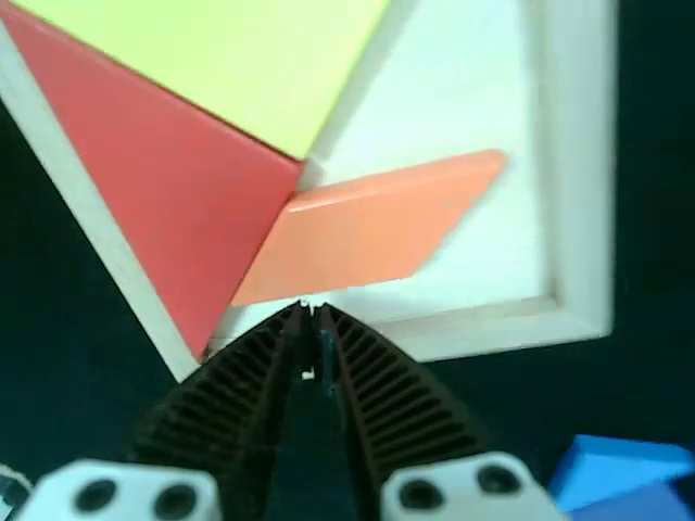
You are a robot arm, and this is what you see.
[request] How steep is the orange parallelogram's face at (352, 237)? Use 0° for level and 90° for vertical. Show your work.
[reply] Normal (right, down, forward): (-0.11, 0.54, -0.84)
Up: (-0.11, 0.52, -0.85)
Result: 1°
